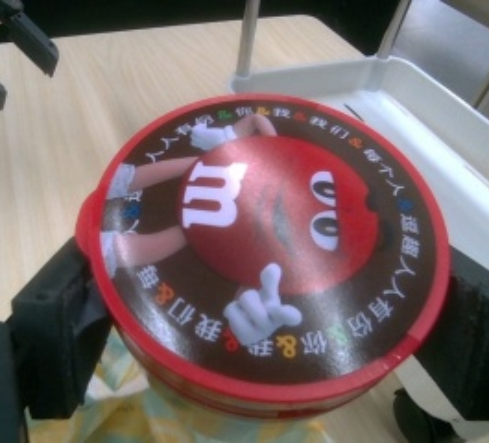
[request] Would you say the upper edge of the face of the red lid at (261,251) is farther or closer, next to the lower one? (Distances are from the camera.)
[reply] farther
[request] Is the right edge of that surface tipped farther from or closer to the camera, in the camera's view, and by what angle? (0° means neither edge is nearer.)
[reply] 9° farther
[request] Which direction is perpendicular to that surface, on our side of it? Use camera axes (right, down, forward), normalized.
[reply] x=0.10, y=-0.56, z=-0.83
